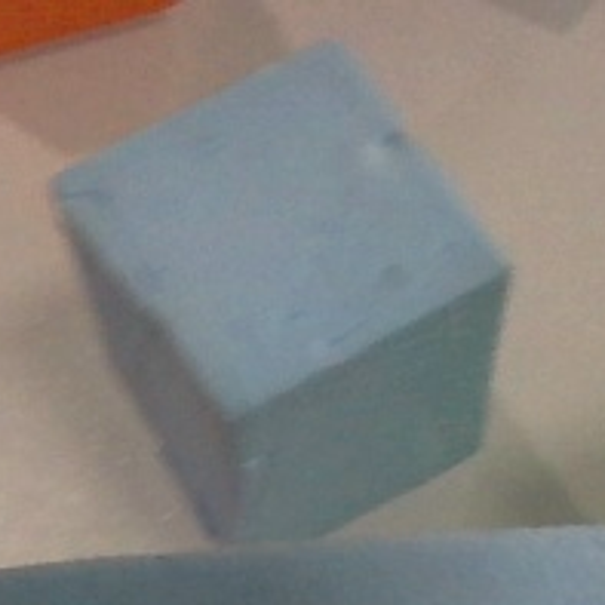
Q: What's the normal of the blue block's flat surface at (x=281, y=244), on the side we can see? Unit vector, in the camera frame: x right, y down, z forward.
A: (-0.02, -0.60, -0.80)
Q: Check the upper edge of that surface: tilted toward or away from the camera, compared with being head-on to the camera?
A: away
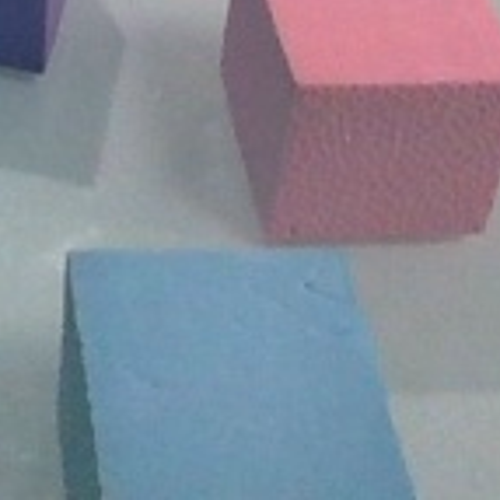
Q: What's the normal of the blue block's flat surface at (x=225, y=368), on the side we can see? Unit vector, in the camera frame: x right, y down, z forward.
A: (0.15, -0.61, -0.78)
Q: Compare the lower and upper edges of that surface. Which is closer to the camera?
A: lower
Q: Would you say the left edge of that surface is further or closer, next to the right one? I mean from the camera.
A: closer
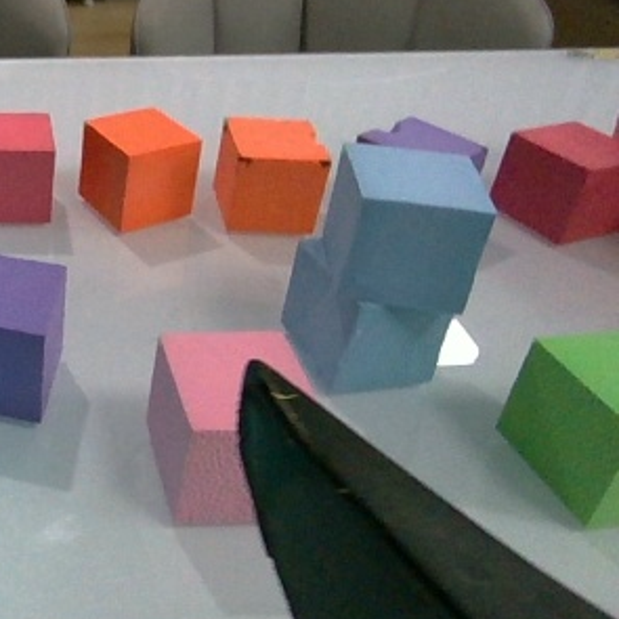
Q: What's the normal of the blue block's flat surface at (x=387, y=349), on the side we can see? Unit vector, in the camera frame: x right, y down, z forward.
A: (0.42, 0.62, -0.66)
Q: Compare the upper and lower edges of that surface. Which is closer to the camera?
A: upper
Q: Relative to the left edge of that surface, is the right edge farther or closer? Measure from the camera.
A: farther
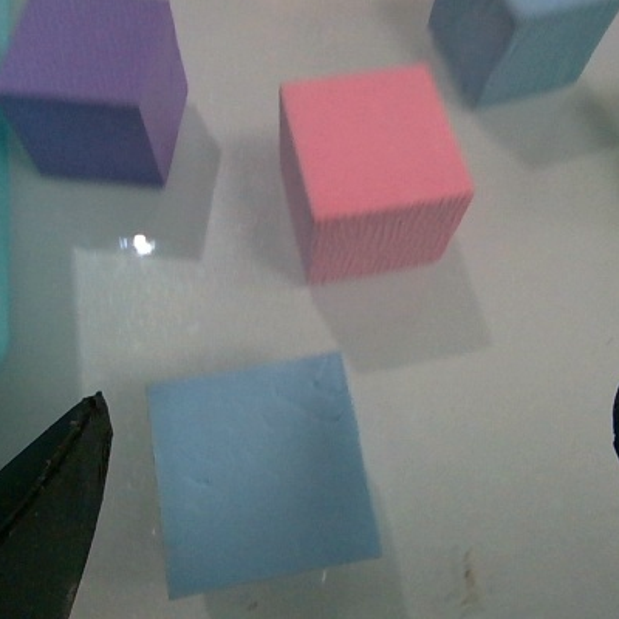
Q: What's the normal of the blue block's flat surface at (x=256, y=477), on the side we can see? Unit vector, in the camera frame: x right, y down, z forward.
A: (0.06, -0.36, -0.93)
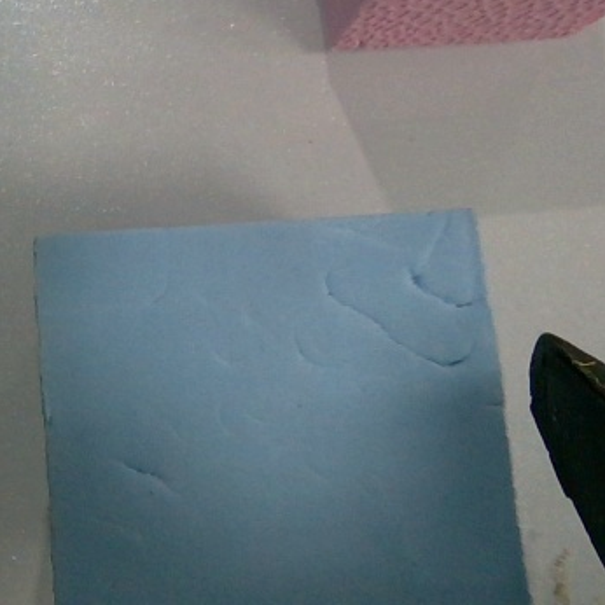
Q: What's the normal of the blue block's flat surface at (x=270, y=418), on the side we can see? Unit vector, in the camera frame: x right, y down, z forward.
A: (0.25, -0.07, -0.97)
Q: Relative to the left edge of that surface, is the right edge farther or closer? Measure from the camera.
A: farther
